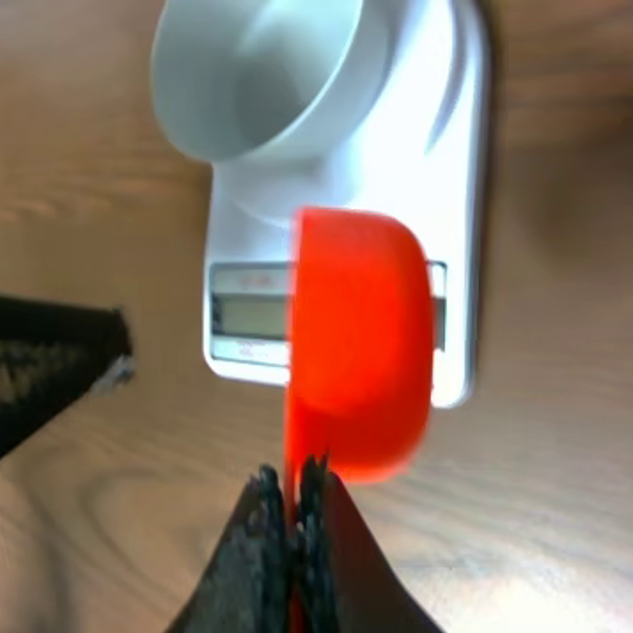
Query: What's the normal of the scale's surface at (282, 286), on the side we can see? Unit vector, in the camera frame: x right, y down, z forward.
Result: x=-0.54, y=0.00, z=-0.84
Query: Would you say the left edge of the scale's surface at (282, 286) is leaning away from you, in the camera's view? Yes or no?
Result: yes
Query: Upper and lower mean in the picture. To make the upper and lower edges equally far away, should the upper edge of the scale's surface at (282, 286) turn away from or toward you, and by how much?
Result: turn it toward me by 3 degrees
